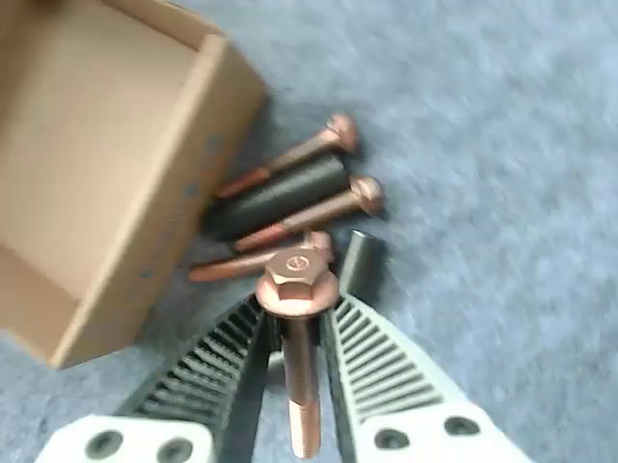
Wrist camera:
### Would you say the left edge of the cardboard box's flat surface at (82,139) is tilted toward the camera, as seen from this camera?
Nope.

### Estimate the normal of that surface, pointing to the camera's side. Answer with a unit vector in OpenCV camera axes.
(-0.21, -0.01, -0.98)

